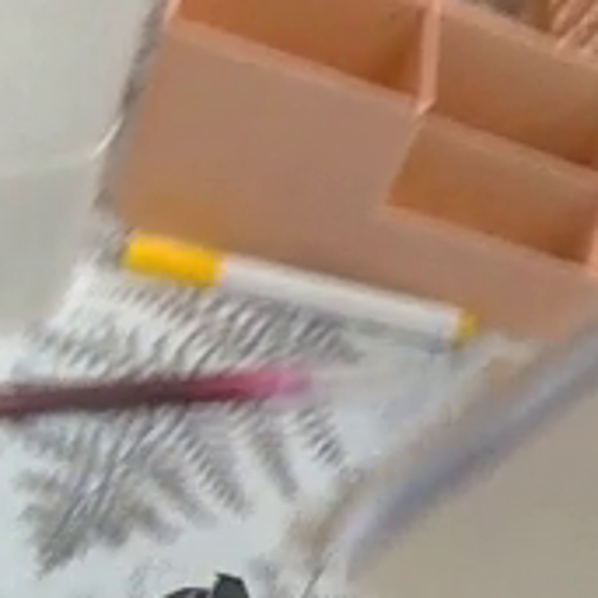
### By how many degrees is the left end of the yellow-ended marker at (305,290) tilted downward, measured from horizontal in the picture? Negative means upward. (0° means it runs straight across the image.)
-13

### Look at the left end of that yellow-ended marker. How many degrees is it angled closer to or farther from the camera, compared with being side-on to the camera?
Closer to the camera by 11°

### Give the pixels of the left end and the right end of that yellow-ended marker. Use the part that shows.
(123,248) and (477,330)

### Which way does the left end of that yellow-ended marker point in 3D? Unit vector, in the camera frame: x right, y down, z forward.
x=-0.96, y=-0.22, z=-0.18

